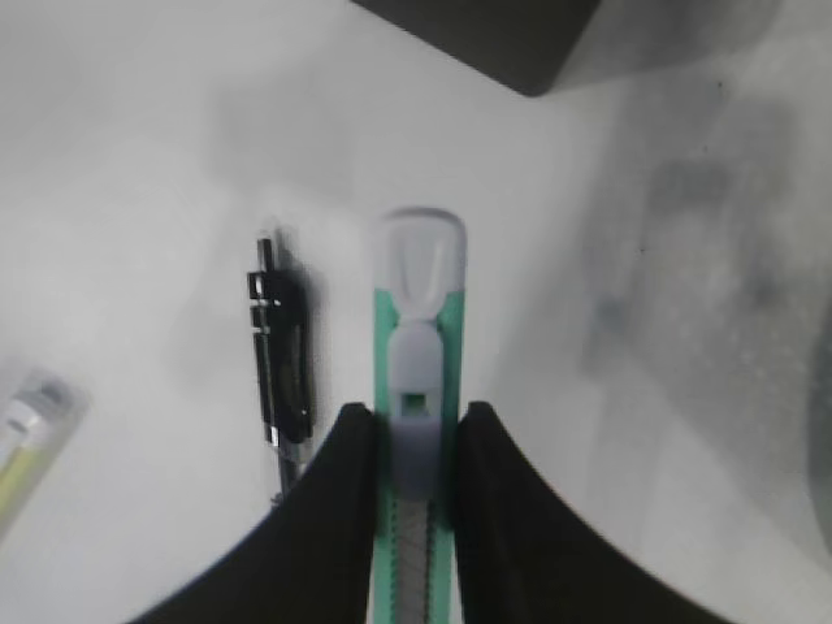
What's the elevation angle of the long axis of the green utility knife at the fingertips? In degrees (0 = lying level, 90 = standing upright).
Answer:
3 deg.
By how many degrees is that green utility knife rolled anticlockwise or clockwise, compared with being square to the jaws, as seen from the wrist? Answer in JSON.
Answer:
{"direction": "none", "degrees": 0}
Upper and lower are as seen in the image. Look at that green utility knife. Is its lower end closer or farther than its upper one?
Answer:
Farther.
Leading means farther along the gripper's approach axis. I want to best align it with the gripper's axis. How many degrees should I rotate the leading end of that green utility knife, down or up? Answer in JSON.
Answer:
{"turn": "down", "degrees": 70}
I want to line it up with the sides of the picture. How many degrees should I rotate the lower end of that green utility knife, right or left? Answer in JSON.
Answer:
{"turn": "none", "degrees": 0}
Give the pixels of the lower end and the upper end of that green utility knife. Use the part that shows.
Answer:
416,623 and 415,208
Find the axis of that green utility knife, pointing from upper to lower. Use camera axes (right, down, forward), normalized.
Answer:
(0.00, 0.99, 0.12)
